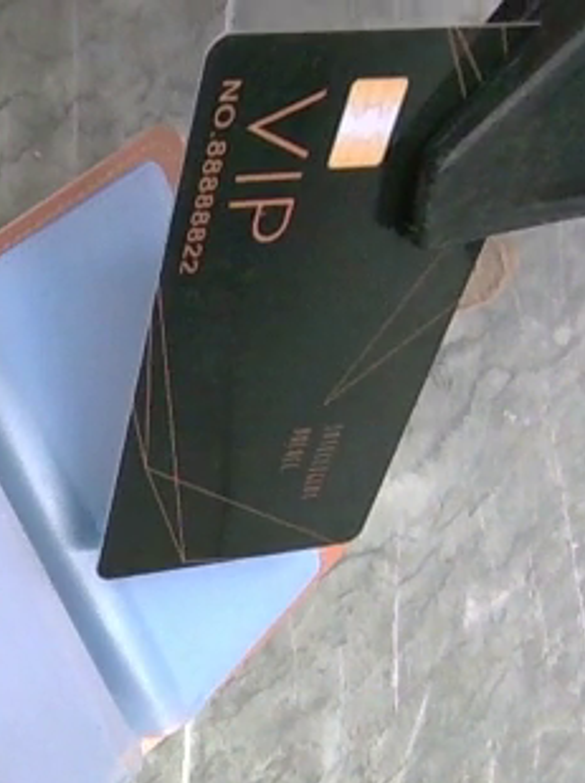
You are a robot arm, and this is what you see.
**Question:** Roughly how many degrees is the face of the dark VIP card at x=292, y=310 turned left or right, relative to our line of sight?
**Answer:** 36 degrees right

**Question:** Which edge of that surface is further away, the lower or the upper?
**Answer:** lower

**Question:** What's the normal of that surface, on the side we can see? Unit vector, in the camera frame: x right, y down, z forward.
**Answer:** (0.53, 0.48, -0.71)

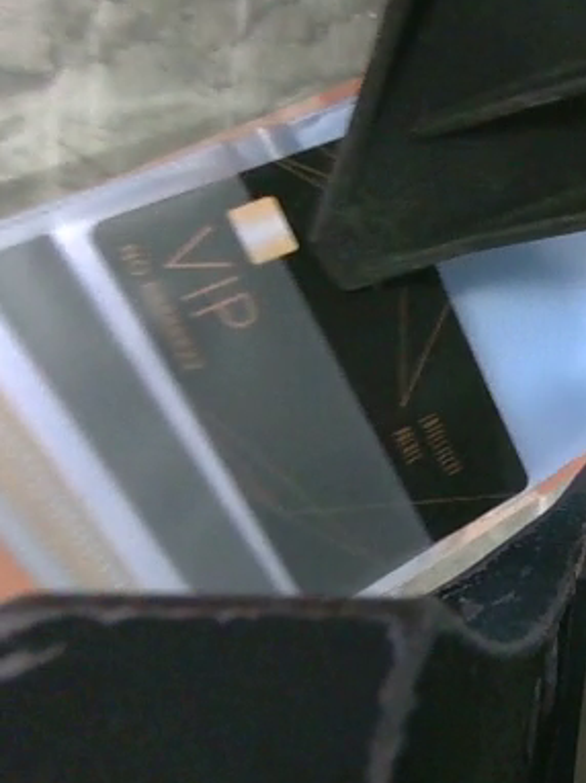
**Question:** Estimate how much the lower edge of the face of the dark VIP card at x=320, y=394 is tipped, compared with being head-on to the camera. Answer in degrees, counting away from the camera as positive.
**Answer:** 6

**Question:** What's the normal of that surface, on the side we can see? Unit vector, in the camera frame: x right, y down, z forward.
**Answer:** (0.12, 0.10, -0.99)

